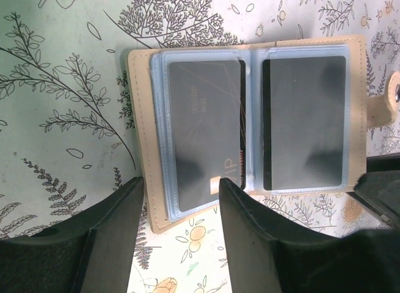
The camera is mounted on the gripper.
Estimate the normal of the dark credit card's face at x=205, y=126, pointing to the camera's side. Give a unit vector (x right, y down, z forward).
(0.49, 0.19, -0.85)

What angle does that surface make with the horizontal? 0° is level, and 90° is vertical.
4 degrees

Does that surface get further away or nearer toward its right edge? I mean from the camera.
further away

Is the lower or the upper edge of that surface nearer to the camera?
the upper edge

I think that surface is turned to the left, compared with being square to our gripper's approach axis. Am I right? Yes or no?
no

